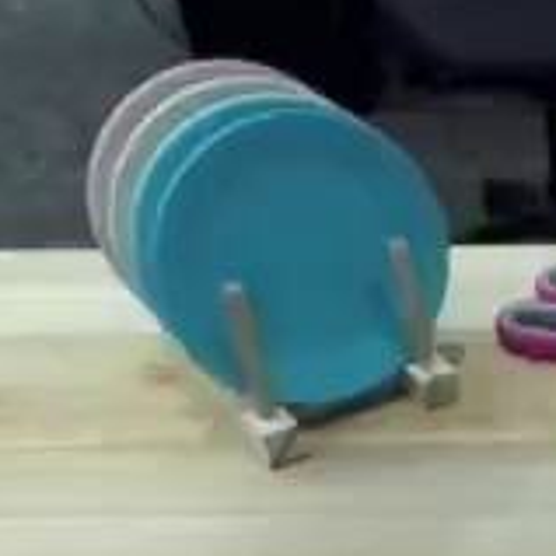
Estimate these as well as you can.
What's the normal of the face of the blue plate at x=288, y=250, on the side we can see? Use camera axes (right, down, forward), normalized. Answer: x=0.34, y=0.19, z=-0.92
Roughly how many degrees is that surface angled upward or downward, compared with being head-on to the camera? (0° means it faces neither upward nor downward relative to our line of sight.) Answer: down by 11°
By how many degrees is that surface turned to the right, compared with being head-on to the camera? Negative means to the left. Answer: 21
